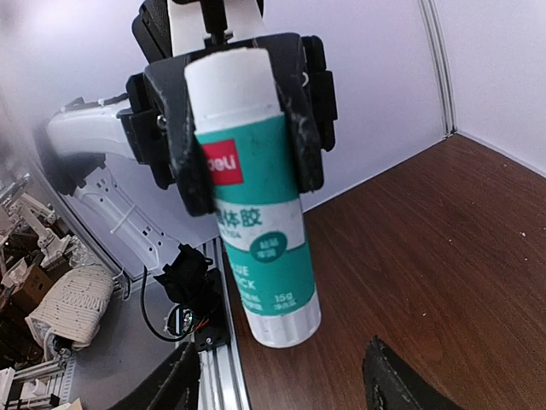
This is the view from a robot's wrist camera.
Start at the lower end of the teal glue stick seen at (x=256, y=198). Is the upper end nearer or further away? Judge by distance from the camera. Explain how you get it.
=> Ends: upper (x=222, y=51); lower (x=293, y=345)
Axis, lower to upper (right, down, forward): (-0.21, -0.92, -0.32)
Result: nearer
